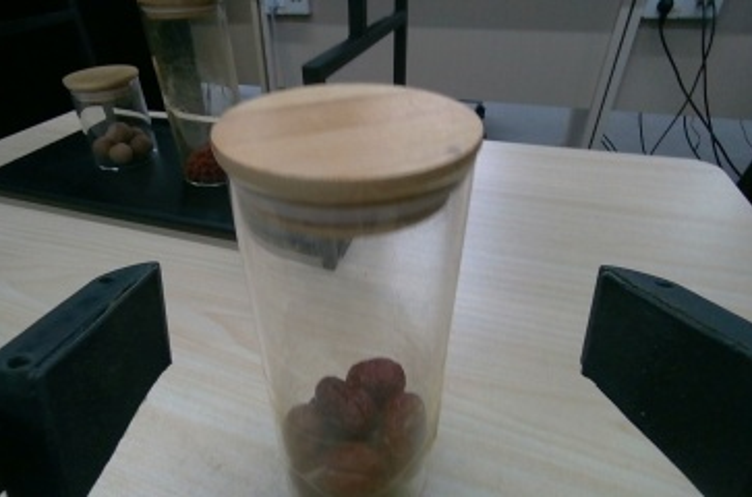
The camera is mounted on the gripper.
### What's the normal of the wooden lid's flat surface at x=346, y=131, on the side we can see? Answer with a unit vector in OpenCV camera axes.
(0.01, -0.81, -0.59)

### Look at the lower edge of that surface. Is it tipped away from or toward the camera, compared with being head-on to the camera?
Toward.

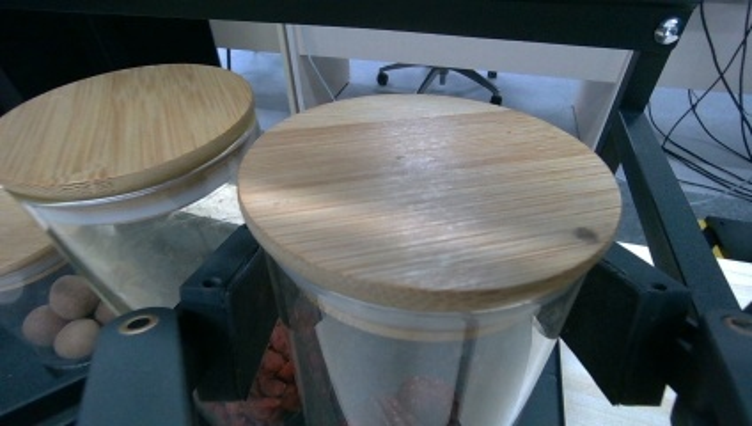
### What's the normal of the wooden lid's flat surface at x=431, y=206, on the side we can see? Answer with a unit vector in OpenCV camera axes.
(0.01, -0.75, -0.66)

